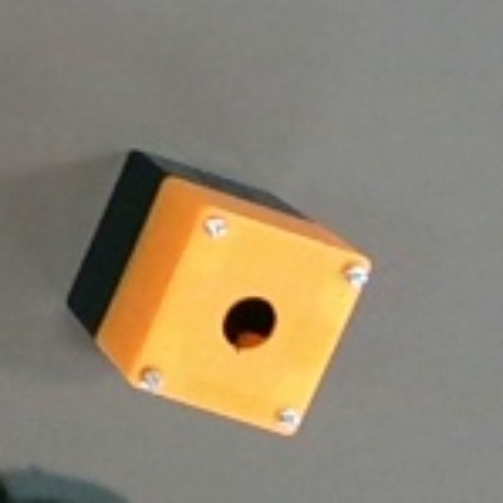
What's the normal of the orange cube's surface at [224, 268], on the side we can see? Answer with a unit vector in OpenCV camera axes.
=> [0.47, 0.38, -0.80]
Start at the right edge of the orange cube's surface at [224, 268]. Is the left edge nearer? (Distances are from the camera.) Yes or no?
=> Yes
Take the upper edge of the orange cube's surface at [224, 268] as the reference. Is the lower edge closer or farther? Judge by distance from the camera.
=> Farther
